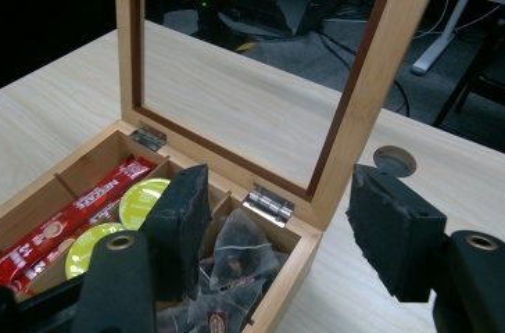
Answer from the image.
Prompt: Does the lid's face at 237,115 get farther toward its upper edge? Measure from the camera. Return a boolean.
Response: false

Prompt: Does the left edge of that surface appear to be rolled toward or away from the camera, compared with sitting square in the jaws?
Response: away

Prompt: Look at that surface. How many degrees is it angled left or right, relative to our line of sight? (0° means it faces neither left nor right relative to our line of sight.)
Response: left by 32°

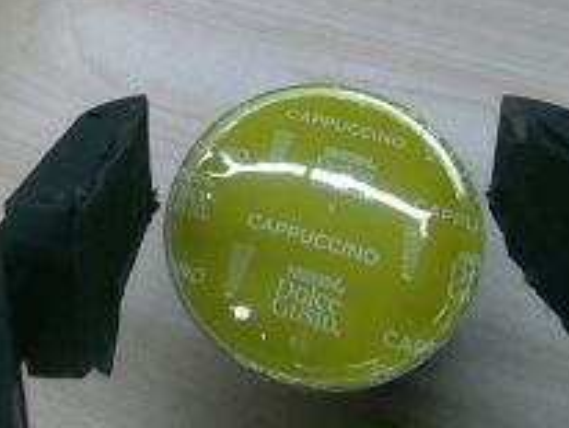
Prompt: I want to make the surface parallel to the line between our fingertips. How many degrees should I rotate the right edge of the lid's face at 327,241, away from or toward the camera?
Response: turn it away from the camera by 4°

